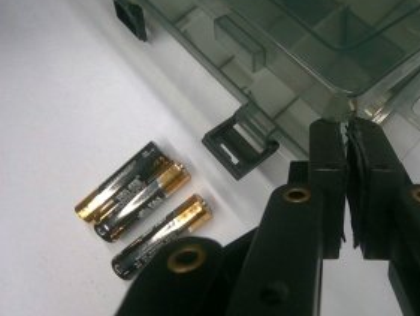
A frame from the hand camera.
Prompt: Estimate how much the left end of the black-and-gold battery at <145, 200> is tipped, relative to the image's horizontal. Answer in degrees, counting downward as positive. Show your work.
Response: Ends: left <99, 236>; right <184, 169>
Result: 38

